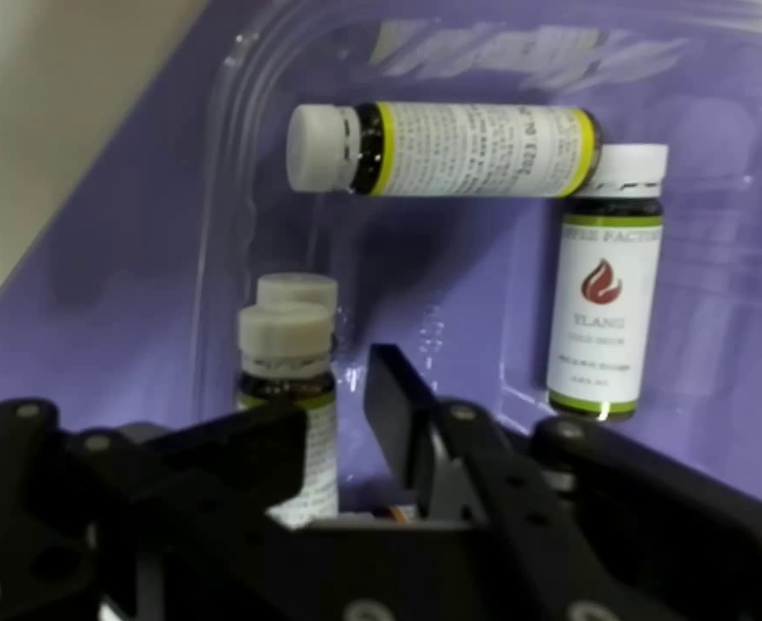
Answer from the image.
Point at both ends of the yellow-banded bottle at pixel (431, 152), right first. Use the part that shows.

(599, 151) and (286, 152)

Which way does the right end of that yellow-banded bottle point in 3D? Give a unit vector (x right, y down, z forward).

[0.91, -0.04, 0.42]

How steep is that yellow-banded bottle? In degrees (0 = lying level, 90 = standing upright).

2 deg

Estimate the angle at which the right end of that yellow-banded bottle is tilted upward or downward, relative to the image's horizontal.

0 deg

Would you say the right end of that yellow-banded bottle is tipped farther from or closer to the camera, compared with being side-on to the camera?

Farther from the camera

